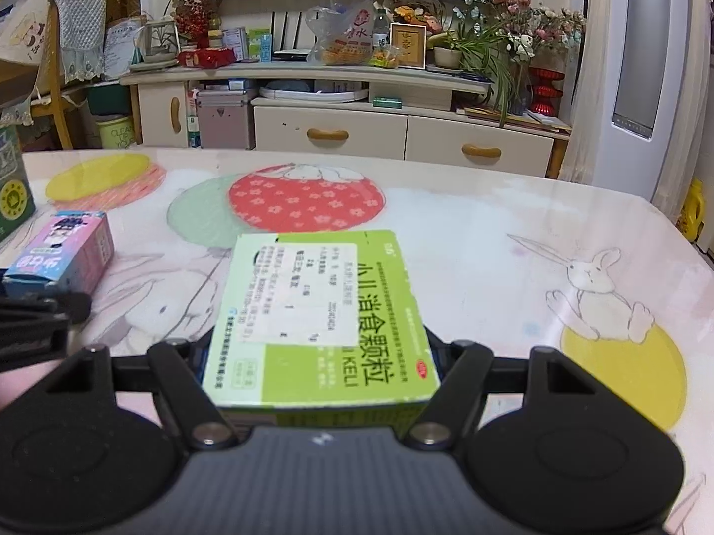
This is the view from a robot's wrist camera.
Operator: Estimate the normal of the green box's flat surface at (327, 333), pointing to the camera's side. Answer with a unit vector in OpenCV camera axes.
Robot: (0.06, -0.75, -0.66)
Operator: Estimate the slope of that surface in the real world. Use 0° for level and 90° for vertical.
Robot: 4 degrees
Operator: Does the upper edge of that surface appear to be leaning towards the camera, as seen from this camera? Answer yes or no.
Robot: no
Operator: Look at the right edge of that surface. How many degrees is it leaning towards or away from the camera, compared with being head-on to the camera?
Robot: 1 degree away
